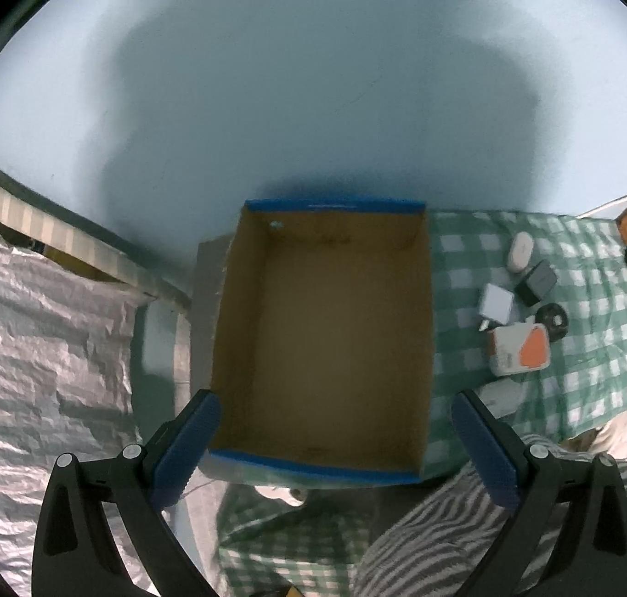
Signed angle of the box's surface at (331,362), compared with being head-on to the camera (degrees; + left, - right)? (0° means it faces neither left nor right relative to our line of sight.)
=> 6
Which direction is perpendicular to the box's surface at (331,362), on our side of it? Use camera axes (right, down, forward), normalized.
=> [-0.17, -0.30, -0.94]
